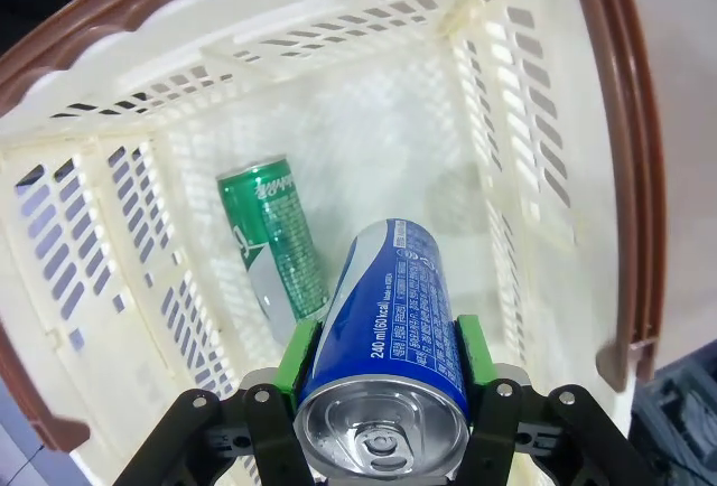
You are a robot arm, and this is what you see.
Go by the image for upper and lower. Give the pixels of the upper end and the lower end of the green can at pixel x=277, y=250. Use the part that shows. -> x=250, y=163 and x=307, y=336
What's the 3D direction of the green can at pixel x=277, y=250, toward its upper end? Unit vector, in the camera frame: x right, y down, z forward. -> [-0.26, -0.93, -0.27]
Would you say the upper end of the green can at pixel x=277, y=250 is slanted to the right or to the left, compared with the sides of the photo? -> to the left
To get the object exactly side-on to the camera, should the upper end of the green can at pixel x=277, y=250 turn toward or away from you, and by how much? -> turn it away from me by 14°
